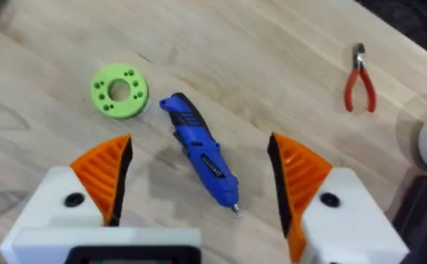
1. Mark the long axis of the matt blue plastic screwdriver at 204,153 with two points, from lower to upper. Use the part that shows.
237,215 and 173,94
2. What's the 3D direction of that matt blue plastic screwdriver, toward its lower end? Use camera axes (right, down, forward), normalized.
[0.47, 0.88, -0.02]
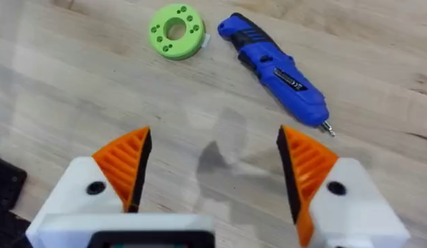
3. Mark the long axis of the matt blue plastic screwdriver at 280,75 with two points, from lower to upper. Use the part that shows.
333,136 and 228,15
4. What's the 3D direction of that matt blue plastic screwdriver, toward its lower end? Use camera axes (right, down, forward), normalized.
[0.59, 0.78, -0.20]
